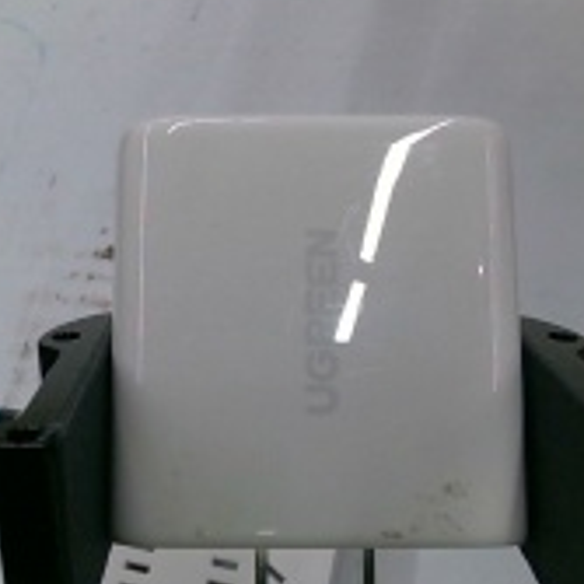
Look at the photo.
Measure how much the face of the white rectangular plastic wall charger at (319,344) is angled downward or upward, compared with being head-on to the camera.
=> up by 5 deg
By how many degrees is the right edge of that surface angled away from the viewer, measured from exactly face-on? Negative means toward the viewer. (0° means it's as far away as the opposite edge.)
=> 4
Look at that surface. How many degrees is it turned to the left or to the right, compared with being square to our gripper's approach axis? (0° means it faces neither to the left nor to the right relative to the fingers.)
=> left by 2 deg
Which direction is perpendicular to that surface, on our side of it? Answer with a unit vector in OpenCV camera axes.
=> x=0.04, y=-0.15, z=-0.99
